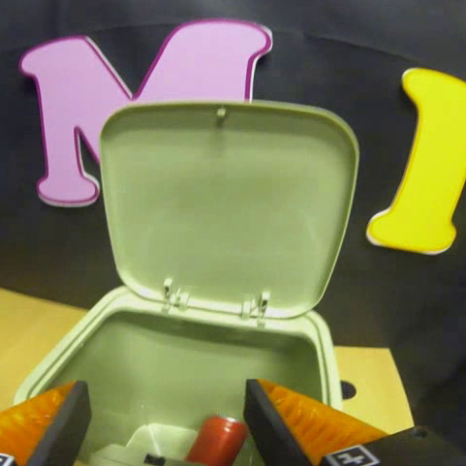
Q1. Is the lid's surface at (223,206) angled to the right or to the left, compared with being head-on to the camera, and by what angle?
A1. To the left by 9 degrees.

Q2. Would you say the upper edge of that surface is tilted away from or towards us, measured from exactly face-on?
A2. Towards us.

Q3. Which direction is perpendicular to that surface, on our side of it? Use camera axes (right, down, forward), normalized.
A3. x=-0.13, y=0.41, z=-0.90

